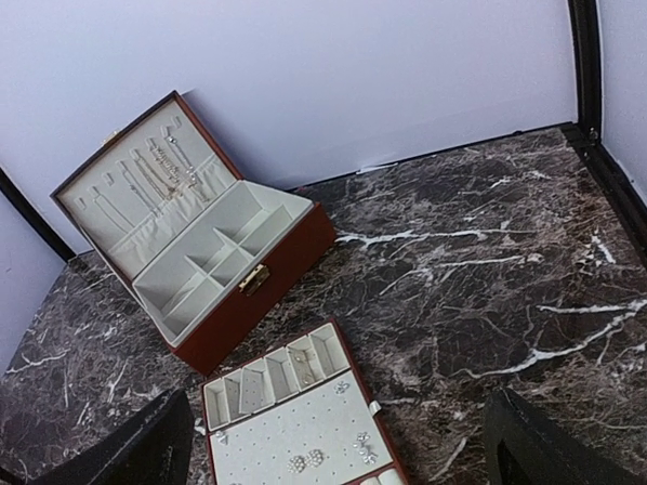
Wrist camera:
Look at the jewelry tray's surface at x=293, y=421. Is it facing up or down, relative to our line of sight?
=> Up
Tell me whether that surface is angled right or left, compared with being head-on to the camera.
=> Left
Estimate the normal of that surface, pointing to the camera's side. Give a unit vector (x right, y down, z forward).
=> x=-0.40, y=-0.68, z=-0.61
